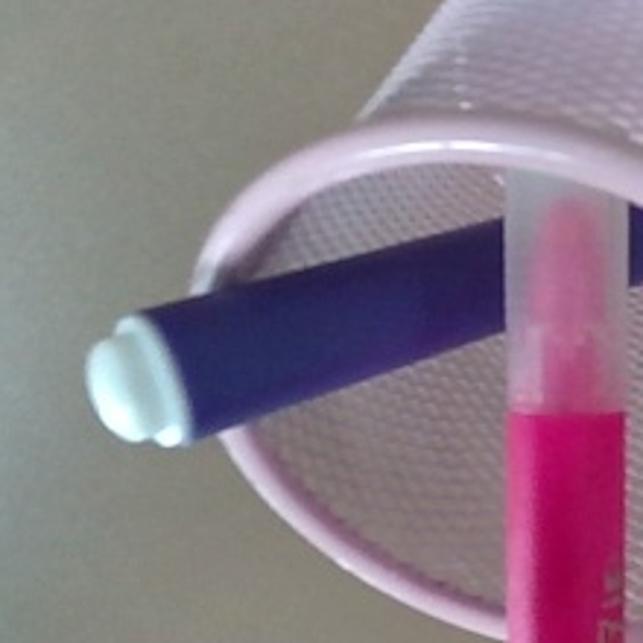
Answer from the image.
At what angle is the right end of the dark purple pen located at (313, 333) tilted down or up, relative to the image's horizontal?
up by 17°
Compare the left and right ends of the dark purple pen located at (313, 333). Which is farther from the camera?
the right end
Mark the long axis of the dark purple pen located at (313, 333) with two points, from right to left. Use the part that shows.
(516, 271) and (92, 401)
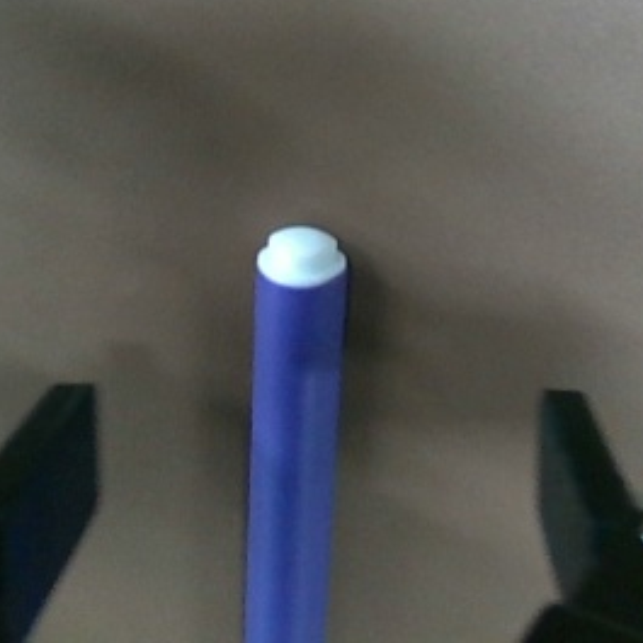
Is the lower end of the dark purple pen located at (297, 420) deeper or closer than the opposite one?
deeper
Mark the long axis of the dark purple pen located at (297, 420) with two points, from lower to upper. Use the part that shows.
(284, 642) and (308, 226)
